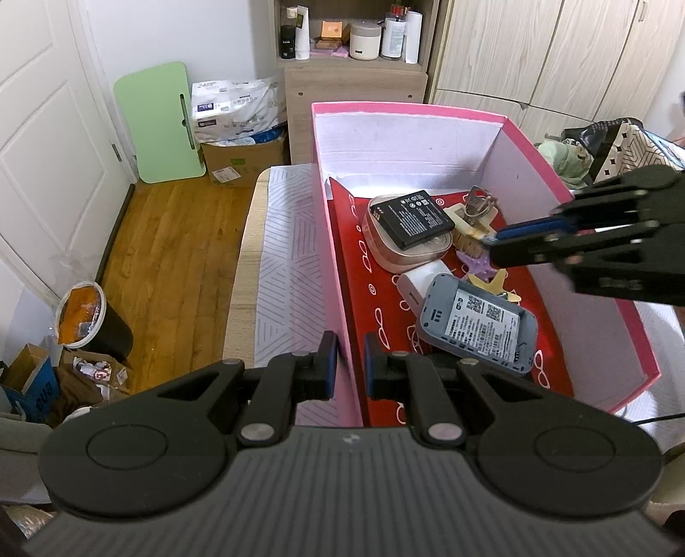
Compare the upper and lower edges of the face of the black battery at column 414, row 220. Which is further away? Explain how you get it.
Normal (right, down, forward): x=0.15, y=-0.52, z=-0.84
Result: Upper
